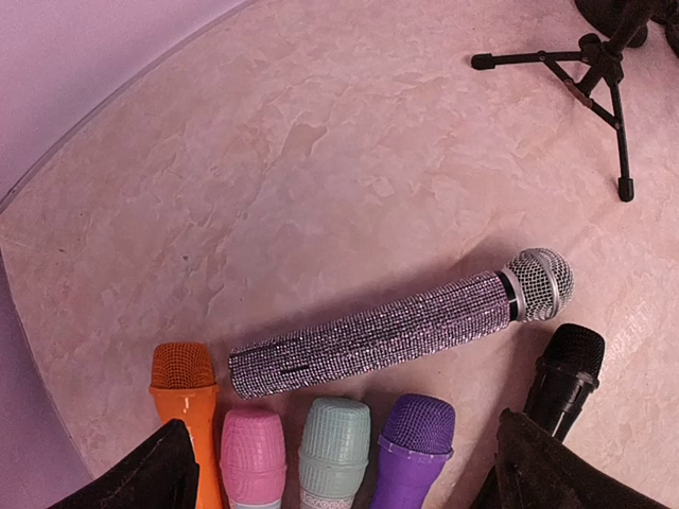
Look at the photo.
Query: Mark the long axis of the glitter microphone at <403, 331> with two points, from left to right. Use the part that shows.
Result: <231, 378> and <571, 271>
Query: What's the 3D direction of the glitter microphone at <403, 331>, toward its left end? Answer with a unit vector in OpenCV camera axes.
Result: (-0.96, 0.29, 0.03)
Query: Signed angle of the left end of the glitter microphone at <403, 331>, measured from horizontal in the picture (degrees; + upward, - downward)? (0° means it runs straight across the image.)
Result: -18
